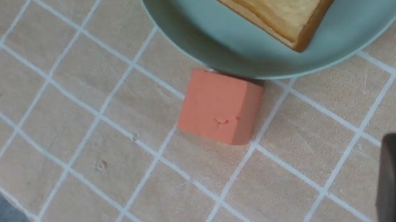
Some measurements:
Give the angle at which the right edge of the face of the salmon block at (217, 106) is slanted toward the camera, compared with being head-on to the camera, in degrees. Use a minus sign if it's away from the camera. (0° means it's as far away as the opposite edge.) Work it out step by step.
Normal (right, down, forward): x=-0.36, y=-0.02, z=-0.93
Result: 19
